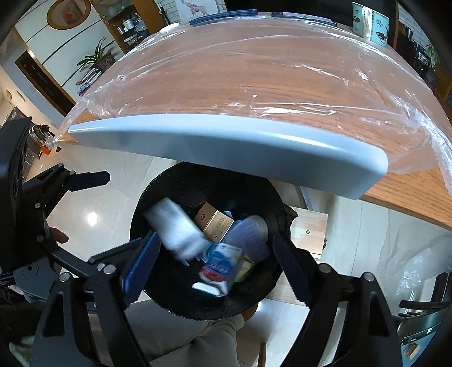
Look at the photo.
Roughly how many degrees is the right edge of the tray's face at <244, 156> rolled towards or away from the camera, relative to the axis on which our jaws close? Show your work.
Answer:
Normal (right, down, forward): [-0.33, 0.86, -0.38]
Line between the fingertips: [1.00, 0.00, 0.05]
Result: Towards by 20 deg.
